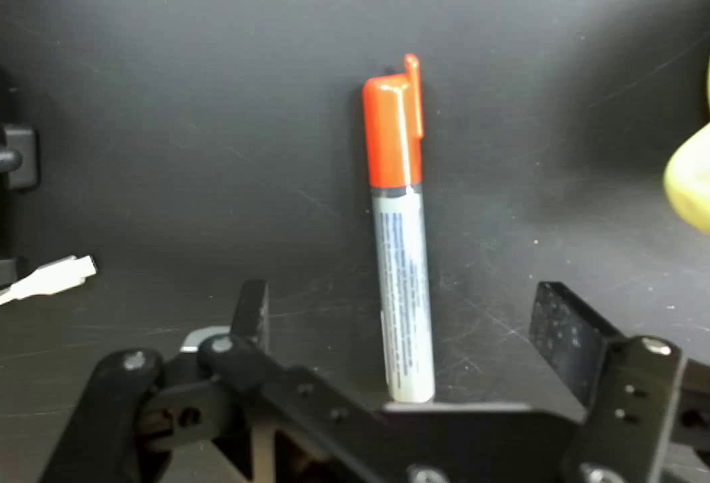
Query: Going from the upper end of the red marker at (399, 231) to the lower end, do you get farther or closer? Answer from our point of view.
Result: Farther.
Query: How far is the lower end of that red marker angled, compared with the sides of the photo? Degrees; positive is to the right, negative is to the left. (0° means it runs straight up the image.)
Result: 4
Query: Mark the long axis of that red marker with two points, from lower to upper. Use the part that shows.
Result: (412, 403) and (387, 57)
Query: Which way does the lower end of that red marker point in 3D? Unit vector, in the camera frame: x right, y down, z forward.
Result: (0.09, 0.95, 0.29)
